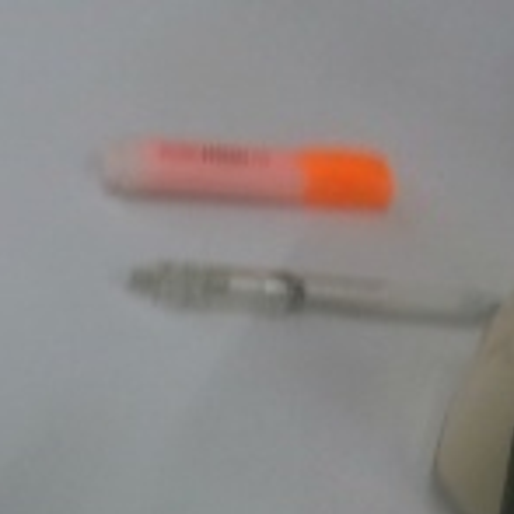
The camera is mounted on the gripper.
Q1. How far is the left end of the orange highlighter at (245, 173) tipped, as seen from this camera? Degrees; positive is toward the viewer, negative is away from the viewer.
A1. 19

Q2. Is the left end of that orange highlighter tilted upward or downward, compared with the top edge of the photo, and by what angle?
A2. 4 degrees up

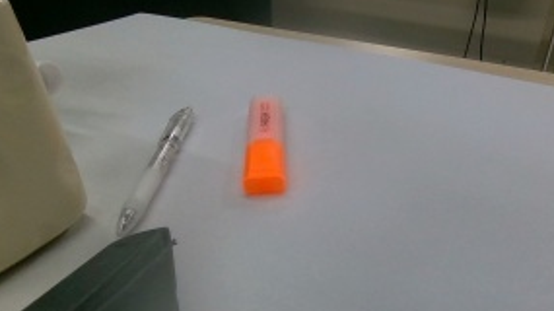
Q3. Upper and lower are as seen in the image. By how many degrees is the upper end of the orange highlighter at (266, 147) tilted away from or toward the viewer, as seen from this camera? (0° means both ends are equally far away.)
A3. 61 degrees away

